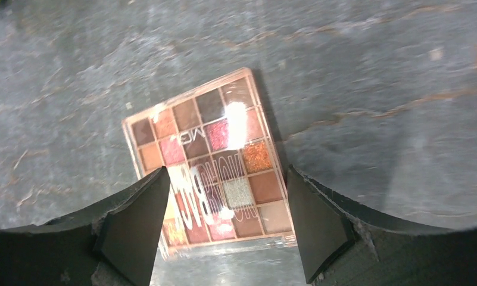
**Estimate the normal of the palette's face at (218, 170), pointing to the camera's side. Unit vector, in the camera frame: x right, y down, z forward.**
(-0.35, 0.10, -0.93)

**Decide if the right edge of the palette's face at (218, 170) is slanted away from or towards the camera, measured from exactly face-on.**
towards the camera

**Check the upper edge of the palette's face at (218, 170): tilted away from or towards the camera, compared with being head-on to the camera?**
towards the camera

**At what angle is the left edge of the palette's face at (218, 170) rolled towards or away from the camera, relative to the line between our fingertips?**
22° away from the camera

